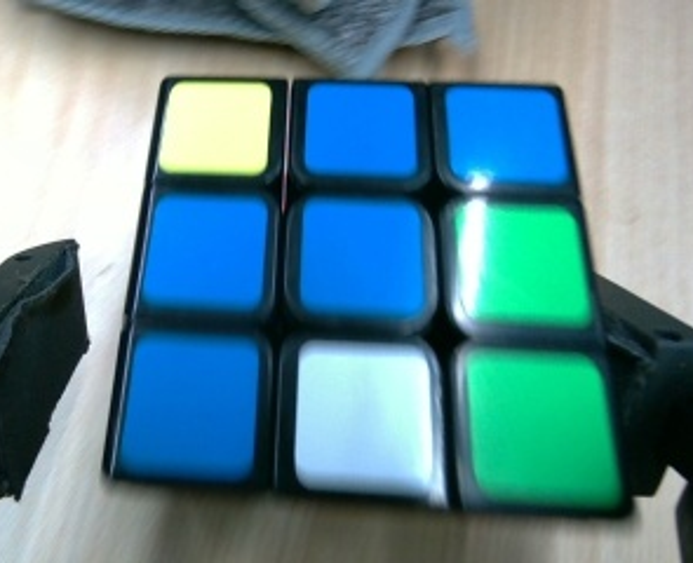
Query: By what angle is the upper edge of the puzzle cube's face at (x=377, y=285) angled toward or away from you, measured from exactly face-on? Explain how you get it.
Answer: Normal (right, down, forward): x=0.12, y=-0.35, z=-0.93
Result: 20° away
